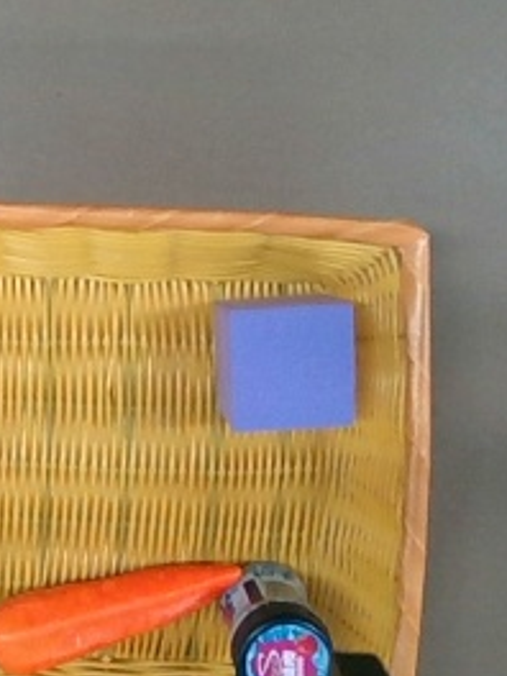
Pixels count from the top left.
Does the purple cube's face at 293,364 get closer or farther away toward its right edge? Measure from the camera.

Farther away

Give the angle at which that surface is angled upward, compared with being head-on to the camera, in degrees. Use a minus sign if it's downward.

-6

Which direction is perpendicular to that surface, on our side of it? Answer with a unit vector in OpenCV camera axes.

[0.13, 0.08, -0.99]

